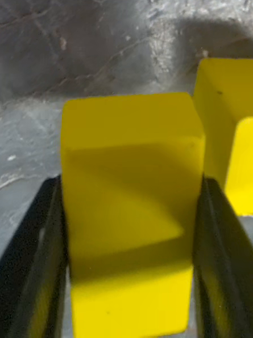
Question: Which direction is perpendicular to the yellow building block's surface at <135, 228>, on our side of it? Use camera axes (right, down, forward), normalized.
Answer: (0.14, 0.65, -0.74)

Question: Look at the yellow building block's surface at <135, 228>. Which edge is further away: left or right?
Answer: the right edge

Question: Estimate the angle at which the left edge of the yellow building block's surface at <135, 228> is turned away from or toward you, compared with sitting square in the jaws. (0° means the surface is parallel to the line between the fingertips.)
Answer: 8° toward me

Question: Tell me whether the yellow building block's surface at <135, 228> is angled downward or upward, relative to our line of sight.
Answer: downward

